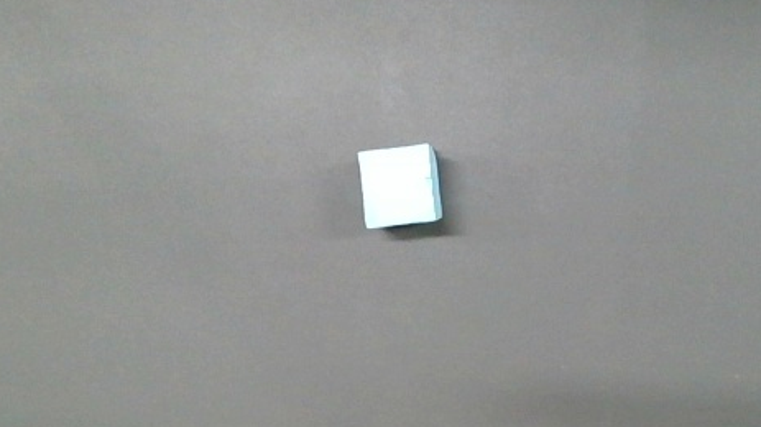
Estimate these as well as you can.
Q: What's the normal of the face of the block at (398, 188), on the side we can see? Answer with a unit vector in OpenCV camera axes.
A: [-0.20, 0.00, -0.98]
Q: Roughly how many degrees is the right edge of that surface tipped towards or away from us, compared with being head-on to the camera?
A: Towards us by 10°.
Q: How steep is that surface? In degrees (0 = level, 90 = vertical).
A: 1°.
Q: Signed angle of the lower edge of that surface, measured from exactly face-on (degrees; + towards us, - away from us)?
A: 2
